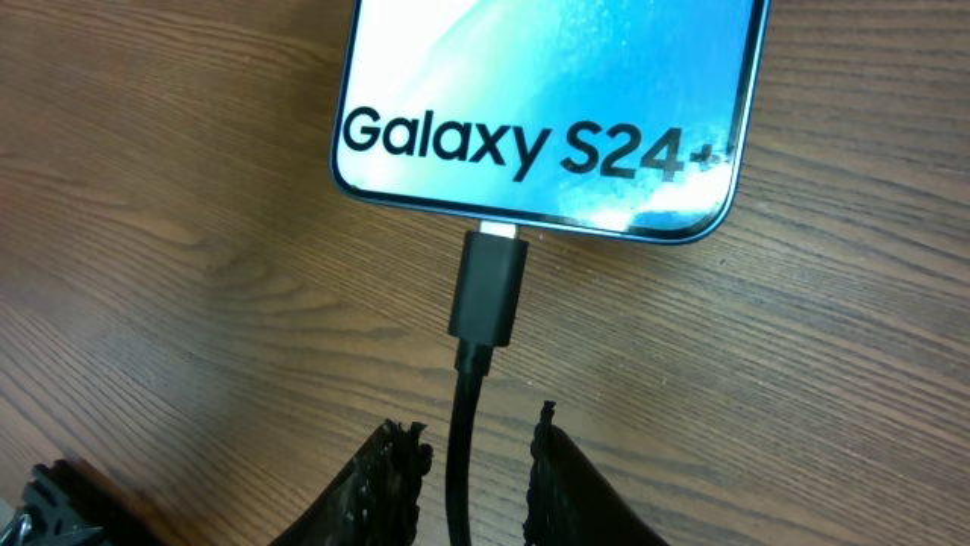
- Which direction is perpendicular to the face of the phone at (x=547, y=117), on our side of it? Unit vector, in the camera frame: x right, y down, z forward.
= x=-0.23, y=0.05, z=-0.97
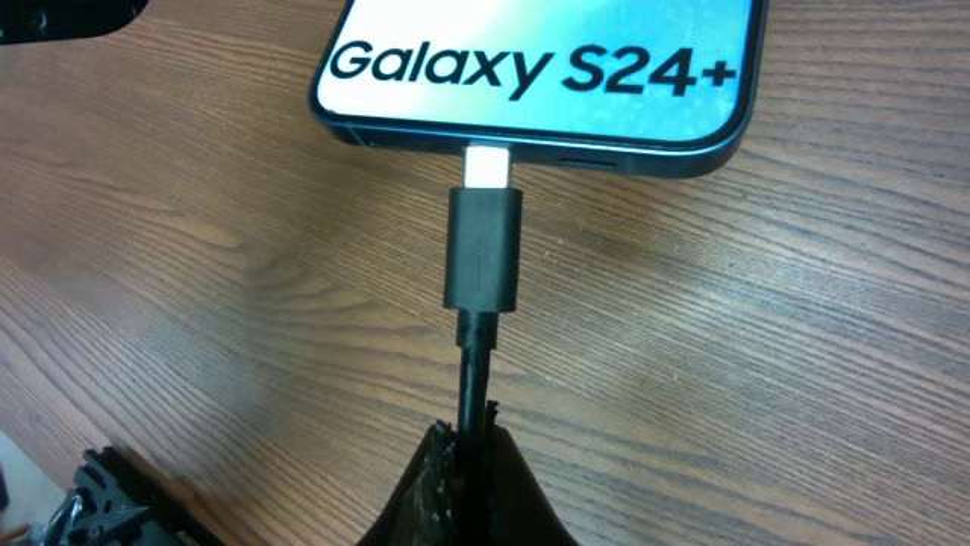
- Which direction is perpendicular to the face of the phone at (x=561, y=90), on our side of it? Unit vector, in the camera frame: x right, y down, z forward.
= x=-0.22, y=-0.24, z=-0.95
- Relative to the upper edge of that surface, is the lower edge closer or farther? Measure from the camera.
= closer
